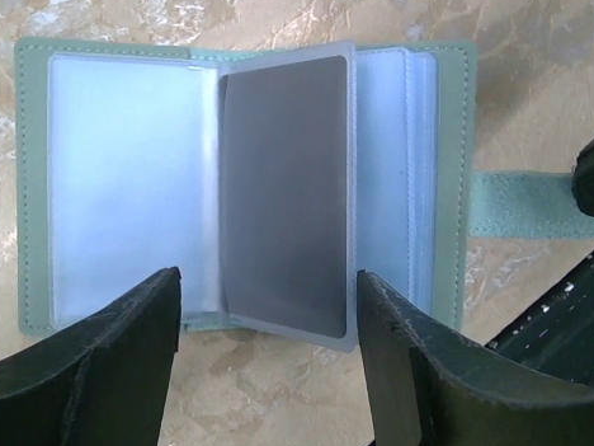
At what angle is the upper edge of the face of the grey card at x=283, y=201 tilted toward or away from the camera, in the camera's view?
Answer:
2° toward the camera
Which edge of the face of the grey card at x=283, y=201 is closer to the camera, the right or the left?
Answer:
the right edge
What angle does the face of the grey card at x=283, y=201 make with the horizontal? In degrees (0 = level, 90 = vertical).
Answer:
52°
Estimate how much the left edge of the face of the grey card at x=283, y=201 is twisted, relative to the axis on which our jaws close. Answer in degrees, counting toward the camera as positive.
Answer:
-43
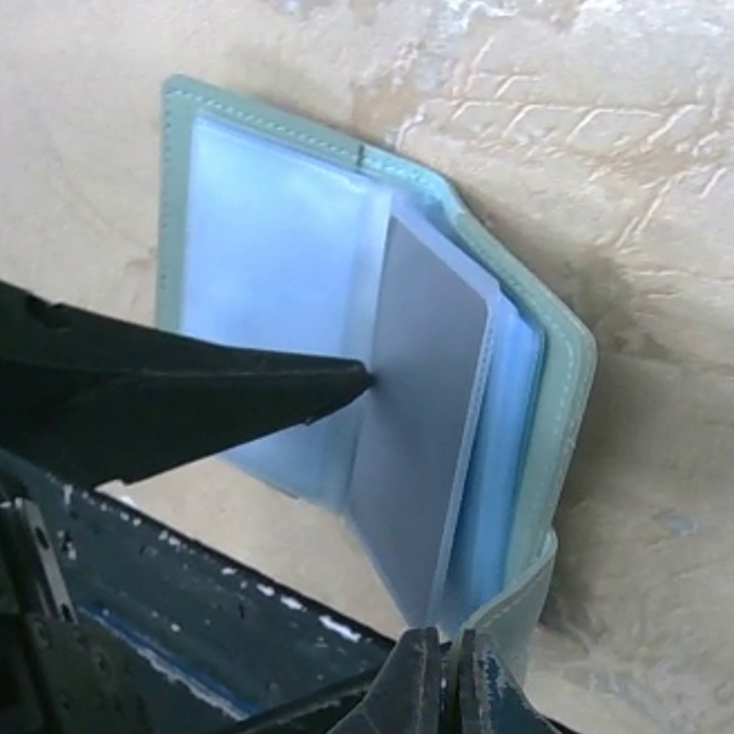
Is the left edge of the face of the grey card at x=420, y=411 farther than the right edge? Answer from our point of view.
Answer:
yes
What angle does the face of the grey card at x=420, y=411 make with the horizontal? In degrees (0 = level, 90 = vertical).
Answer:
27°
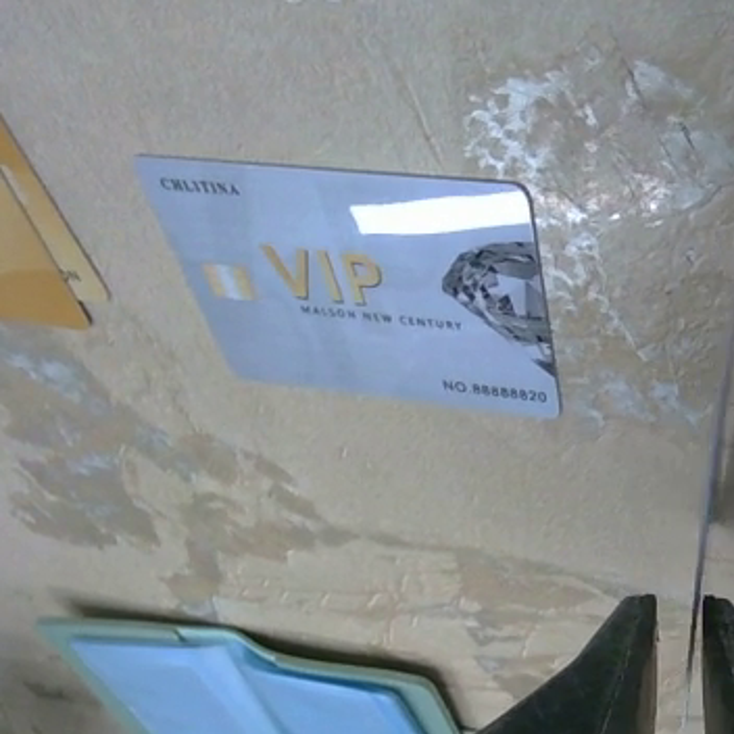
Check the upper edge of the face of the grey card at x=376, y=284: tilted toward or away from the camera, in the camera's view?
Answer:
toward the camera
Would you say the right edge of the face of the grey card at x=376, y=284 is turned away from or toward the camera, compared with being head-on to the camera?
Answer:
toward the camera
